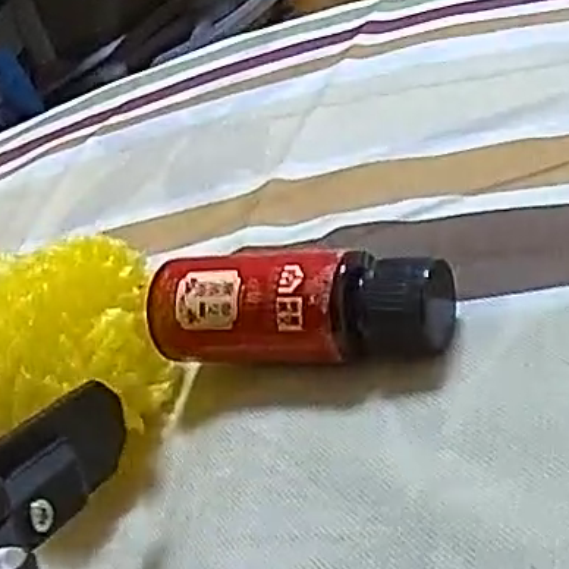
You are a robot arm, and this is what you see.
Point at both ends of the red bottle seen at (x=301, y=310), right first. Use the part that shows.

(x=458, y=313) and (x=147, y=309)

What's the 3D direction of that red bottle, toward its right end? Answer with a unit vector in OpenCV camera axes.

[0.91, 0.02, -0.42]

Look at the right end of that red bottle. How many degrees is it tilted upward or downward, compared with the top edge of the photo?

1° down

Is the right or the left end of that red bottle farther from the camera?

left

